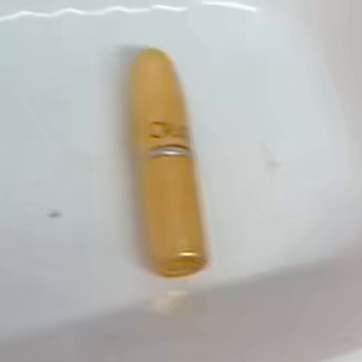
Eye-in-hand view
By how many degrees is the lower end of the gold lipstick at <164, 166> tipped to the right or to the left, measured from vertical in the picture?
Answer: 8 degrees right
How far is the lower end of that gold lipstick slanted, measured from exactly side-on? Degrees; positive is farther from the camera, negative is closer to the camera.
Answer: -25
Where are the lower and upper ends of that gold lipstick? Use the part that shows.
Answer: <179, 279> and <147, 47>
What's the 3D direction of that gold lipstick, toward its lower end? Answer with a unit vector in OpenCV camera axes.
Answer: (0.12, 0.91, -0.40)
